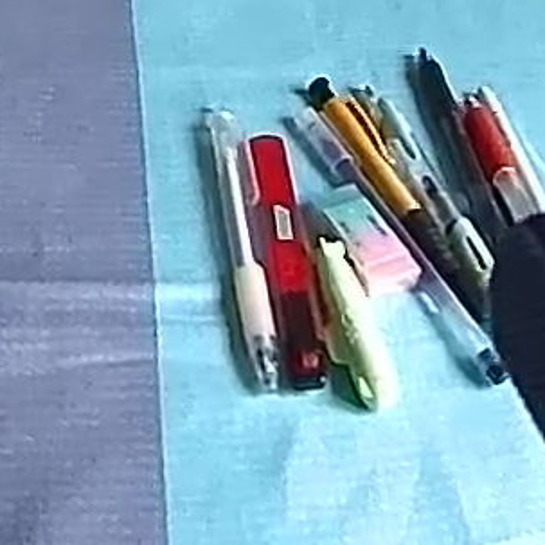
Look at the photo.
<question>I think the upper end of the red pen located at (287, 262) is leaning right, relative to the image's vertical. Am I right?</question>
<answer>nope</answer>
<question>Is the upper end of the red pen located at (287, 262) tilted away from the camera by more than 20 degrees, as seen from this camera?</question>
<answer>yep</answer>
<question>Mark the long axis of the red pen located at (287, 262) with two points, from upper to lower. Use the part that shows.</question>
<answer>(264, 135) and (308, 388)</answer>
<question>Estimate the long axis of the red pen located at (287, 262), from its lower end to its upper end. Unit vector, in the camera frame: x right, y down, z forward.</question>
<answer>(-0.13, -0.75, 0.65)</answer>
